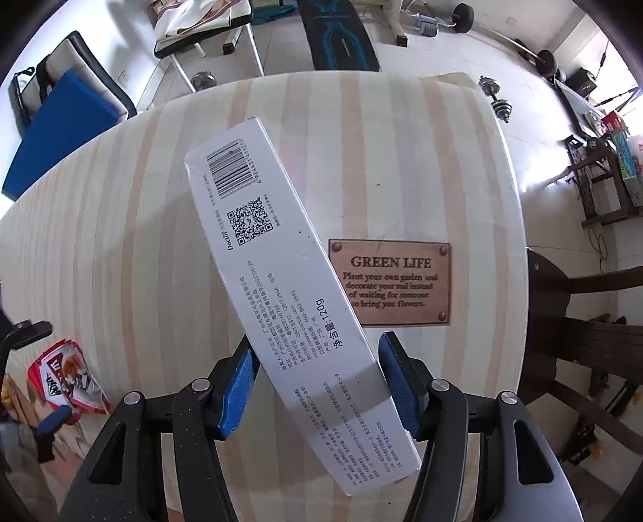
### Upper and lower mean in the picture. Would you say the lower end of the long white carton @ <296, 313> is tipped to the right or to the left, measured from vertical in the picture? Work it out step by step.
Ends: lower <385, 487>; upper <223, 129>
Result: to the right

